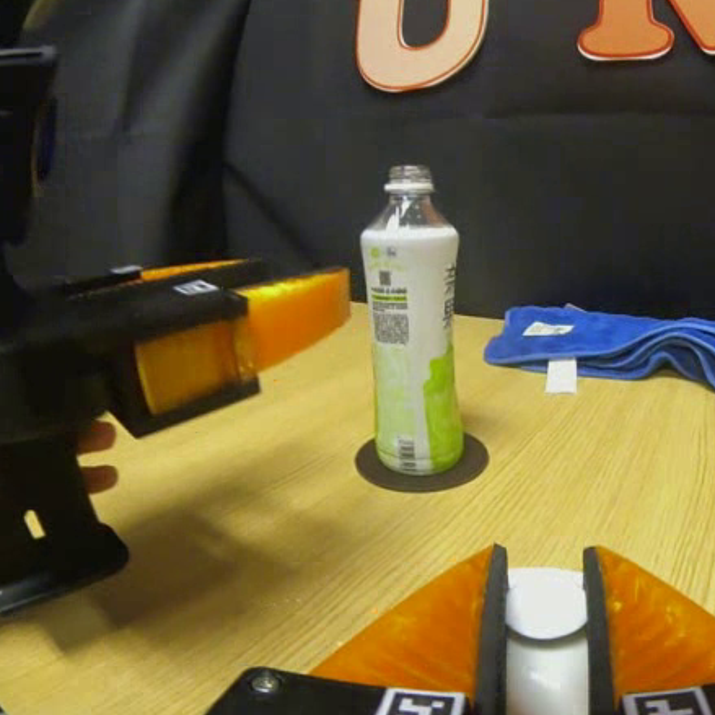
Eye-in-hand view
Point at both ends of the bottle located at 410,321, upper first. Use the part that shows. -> 410,165 and 420,476
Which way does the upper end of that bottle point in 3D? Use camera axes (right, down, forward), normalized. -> x=-0.07, y=-0.94, z=-0.33
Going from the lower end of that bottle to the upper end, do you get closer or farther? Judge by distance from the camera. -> closer
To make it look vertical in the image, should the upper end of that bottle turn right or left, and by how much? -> turn it 2 degrees right
